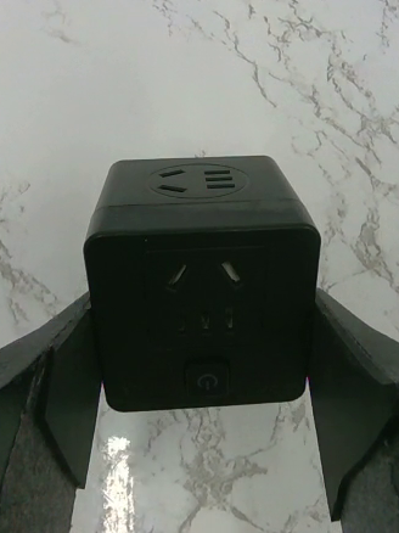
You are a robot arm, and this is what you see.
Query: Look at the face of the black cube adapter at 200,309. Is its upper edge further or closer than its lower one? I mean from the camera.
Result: closer
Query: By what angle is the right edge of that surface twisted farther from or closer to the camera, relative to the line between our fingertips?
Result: 4° farther from the camera
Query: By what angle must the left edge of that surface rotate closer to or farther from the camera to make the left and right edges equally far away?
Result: turn it 3° farther from the camera
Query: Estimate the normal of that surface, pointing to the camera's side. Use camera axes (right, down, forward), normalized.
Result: x=0.05, y=0.47, z=-0.88
